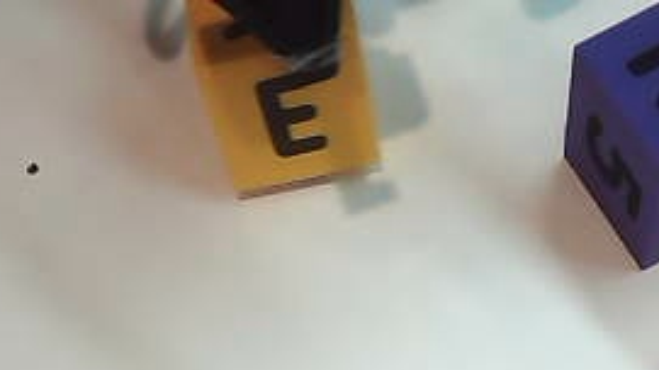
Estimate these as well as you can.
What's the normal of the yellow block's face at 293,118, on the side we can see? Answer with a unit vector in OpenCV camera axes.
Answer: (0.09, 0.69, -0.72)
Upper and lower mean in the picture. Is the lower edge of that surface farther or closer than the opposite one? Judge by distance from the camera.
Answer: Farther
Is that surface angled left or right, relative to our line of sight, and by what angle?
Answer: Right by 5 degrees
